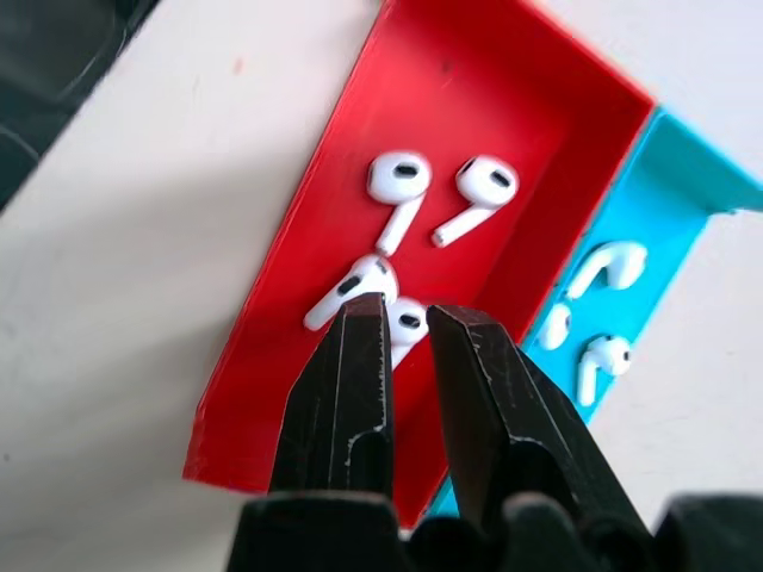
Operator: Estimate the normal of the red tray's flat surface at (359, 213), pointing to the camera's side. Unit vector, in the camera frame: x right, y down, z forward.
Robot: [0.24, 0.26, -0.94]
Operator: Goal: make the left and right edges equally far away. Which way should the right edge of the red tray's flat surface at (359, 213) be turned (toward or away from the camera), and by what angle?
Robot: Turn it 11 degrees toward the camera
